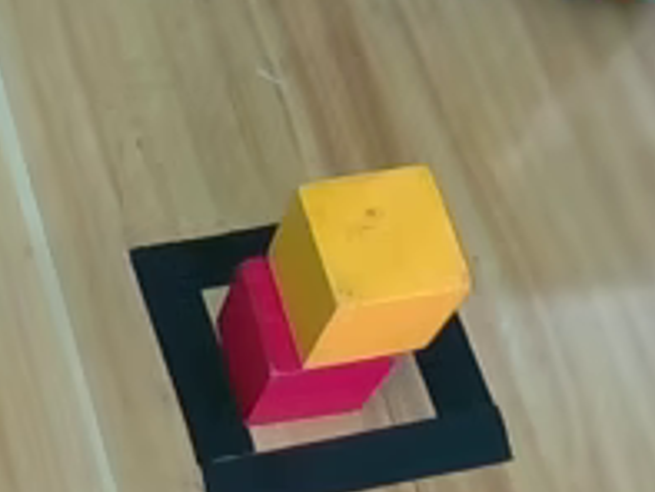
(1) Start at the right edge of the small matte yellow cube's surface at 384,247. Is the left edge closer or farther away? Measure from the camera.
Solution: closer
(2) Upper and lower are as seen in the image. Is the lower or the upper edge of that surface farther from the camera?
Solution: the upper edge
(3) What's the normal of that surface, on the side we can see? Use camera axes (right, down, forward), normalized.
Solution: x=0.29, y=-0.47, z=-0.84
